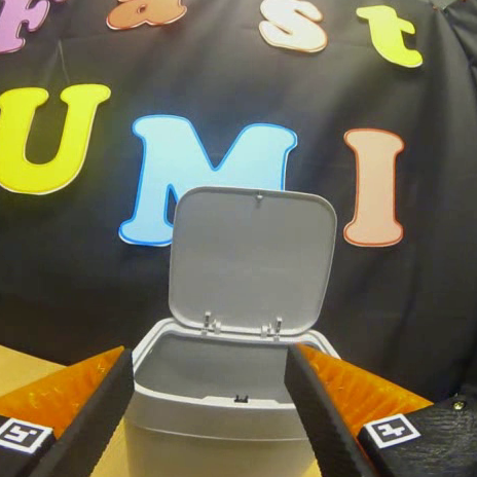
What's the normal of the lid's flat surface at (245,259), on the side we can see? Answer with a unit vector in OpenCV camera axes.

[0.03, 0.18, -0.98]

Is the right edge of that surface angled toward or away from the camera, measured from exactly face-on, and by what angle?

away from the camera by 3 deg

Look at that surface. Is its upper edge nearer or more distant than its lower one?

nearer

